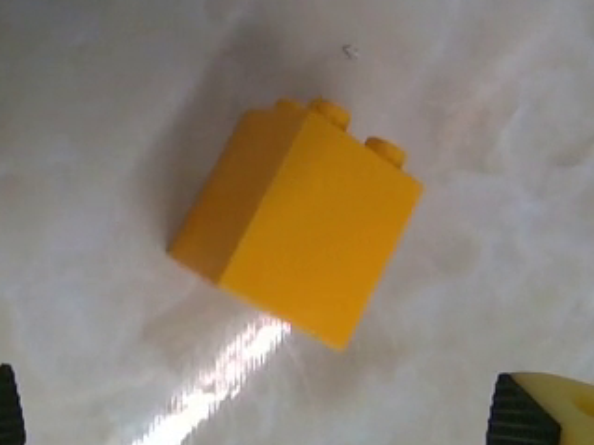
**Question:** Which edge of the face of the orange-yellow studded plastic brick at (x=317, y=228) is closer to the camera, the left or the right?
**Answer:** the left edge

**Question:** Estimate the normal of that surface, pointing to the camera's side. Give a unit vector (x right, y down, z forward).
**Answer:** (0.44, 0.14, -0.89)

